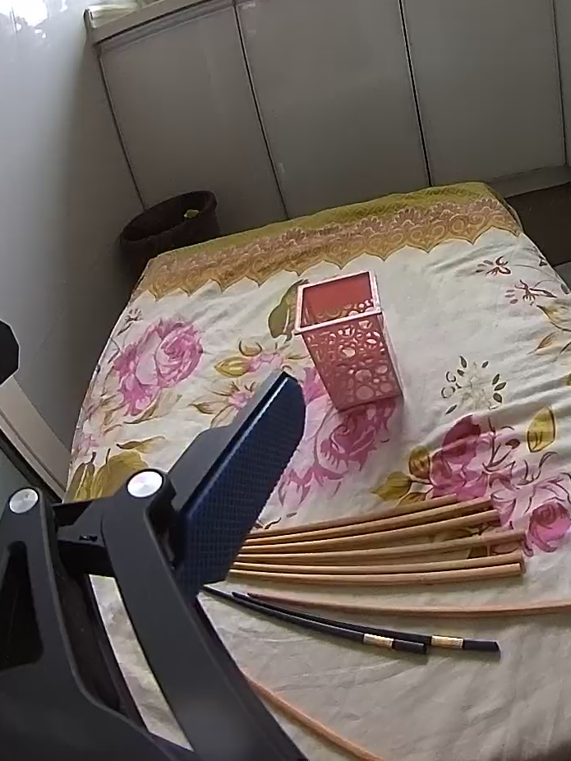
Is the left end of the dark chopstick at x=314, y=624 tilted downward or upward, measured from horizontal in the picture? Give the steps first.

Ends: left x=204, y=586; right x=427, y=648
Result: up

